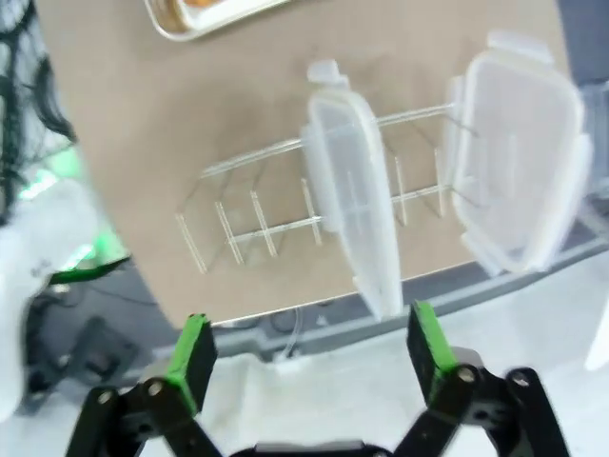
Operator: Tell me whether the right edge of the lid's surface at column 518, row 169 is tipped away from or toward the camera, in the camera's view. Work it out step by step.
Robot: Normal (right, down, forward): x=-0.98, y=0.18, z=-0.10
Result: Toward the camera.
